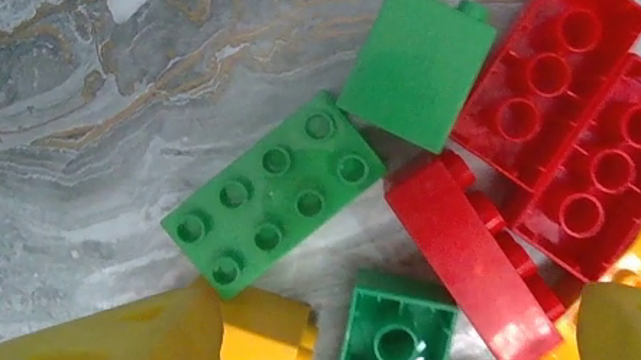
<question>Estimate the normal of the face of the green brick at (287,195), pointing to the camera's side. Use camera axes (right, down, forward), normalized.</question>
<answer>(-0.11, 0.14, -0.98)</answer>
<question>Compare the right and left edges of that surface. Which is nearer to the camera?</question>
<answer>right</answer>
